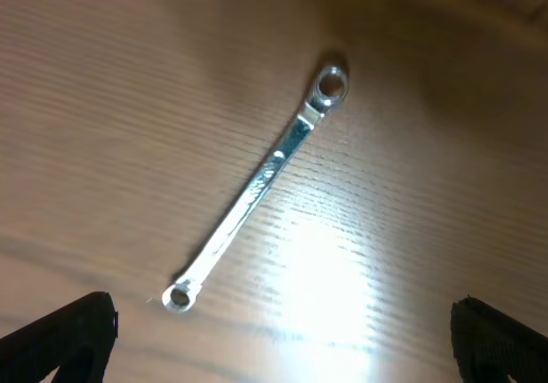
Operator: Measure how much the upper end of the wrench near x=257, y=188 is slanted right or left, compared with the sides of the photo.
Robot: right by 35 degrees
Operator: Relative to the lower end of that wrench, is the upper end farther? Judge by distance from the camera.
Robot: no
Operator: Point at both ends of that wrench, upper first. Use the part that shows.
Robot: x=342, y=69 and x=170, y=311
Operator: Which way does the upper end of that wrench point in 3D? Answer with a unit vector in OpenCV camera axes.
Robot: [0.56, -0.76, -0.33]
